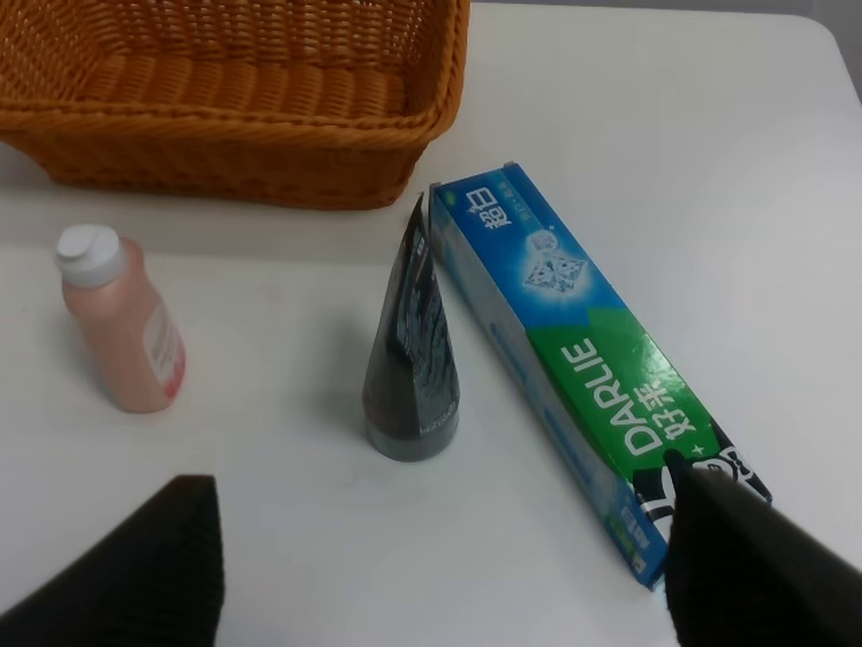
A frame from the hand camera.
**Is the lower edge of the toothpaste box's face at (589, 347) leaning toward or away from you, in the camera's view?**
Toward.

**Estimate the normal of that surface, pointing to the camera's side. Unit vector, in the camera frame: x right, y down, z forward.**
x=0.04, y=-0.59, z=-0.80

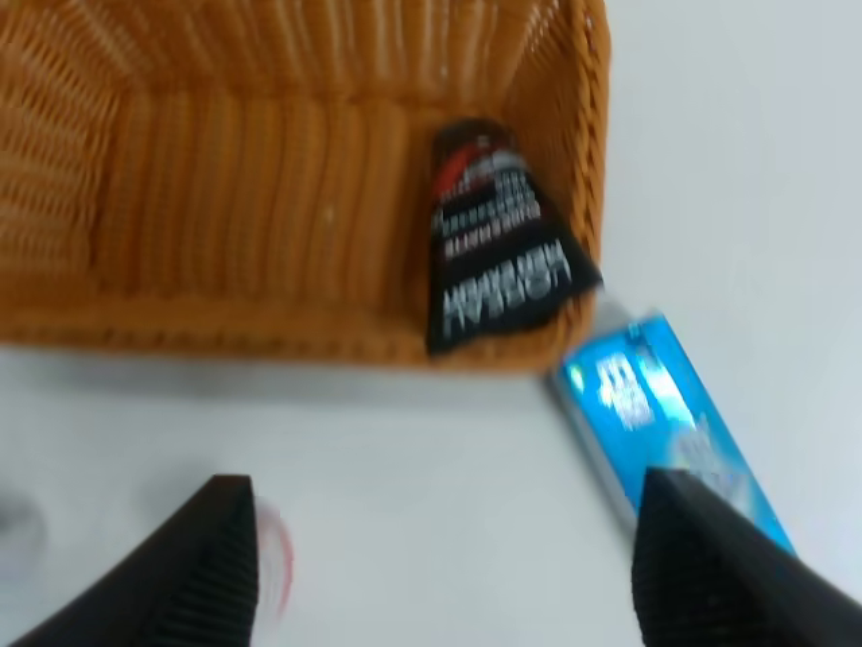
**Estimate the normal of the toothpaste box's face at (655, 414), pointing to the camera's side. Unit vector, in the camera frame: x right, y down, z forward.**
x=-0.08, y=-0.13, z=-0.99

